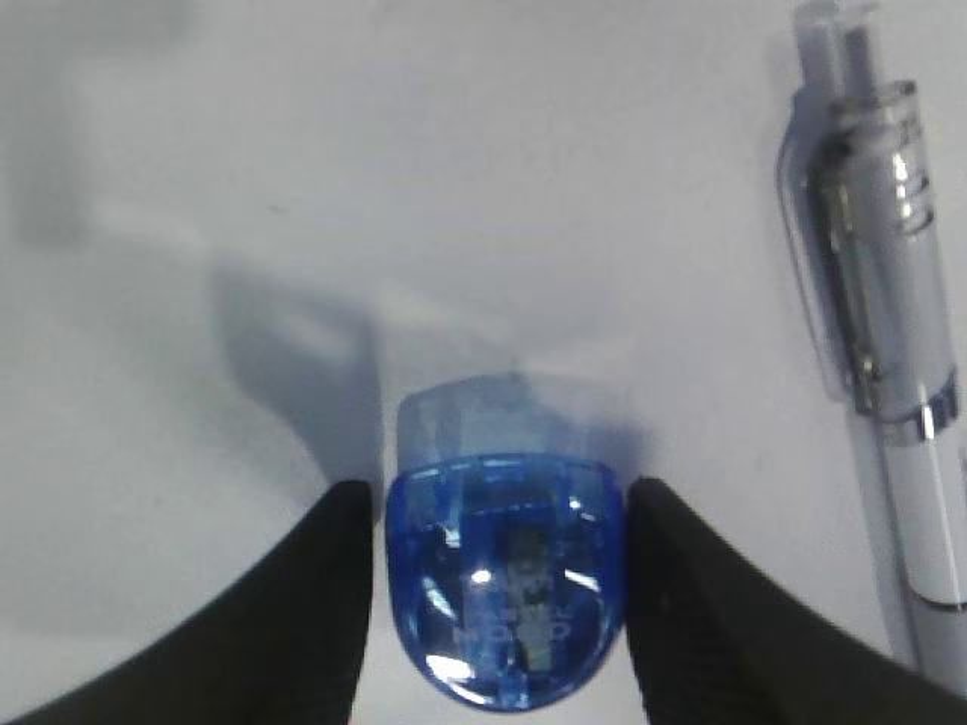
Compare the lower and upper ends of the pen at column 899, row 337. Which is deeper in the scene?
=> The lower end
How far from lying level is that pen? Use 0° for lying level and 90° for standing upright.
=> 1 deg
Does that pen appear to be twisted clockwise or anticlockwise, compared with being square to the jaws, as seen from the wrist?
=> Anticlockwise
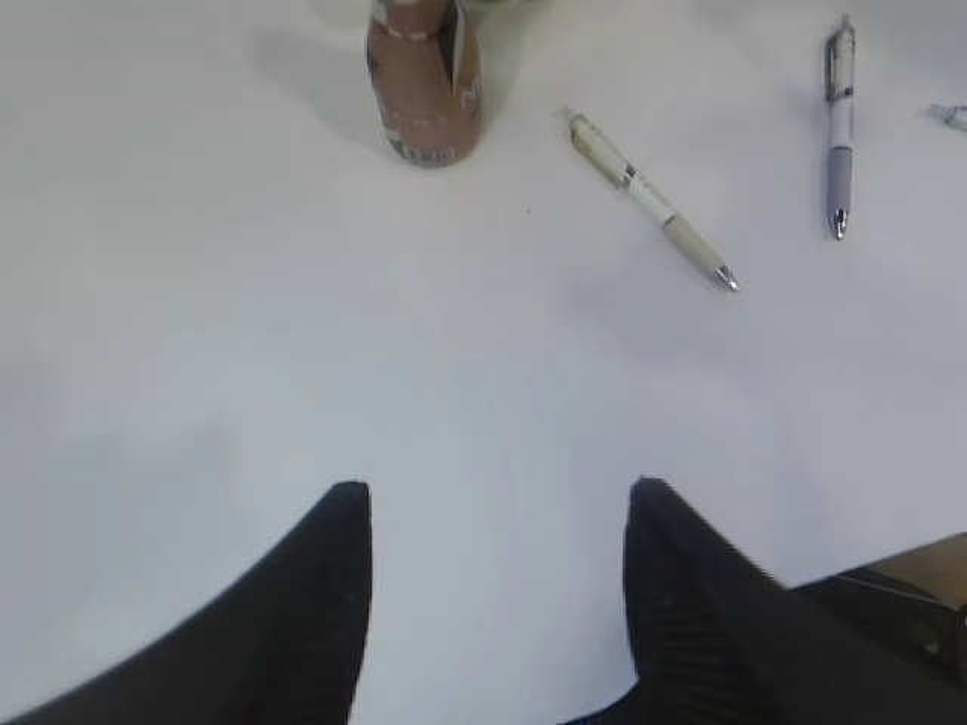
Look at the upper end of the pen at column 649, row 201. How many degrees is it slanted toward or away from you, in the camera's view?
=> 13 deg away from me
